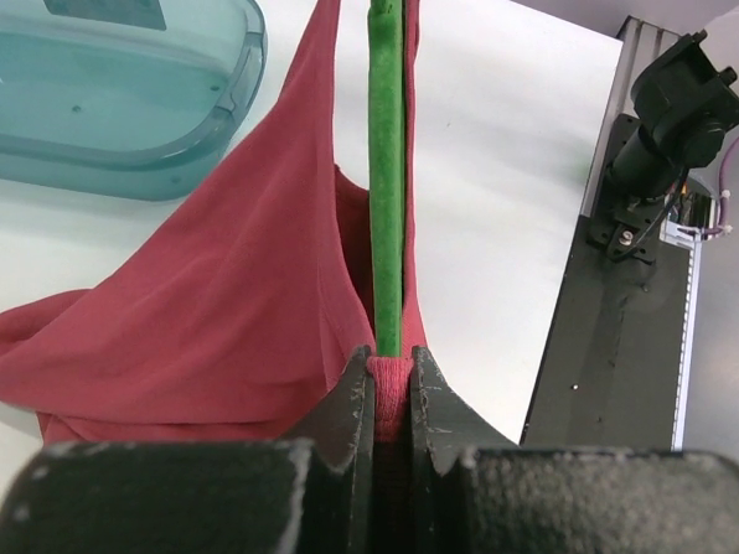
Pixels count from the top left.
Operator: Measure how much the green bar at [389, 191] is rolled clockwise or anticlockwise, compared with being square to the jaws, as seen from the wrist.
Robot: 0 degrees
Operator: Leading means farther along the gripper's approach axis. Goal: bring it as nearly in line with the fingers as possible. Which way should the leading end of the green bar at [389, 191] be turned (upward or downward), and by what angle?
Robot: Turn it downward by 48 degrees
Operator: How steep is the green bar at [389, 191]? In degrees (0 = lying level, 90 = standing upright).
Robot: 36 degrees
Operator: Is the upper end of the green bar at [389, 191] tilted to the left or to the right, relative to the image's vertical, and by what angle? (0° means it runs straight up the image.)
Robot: 0 degrees
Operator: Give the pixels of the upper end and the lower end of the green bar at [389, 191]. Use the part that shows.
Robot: [387, 0] and [390, 356]
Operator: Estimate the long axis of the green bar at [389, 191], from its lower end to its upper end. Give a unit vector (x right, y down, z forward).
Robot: (-0.01, -0.99, -0.11)
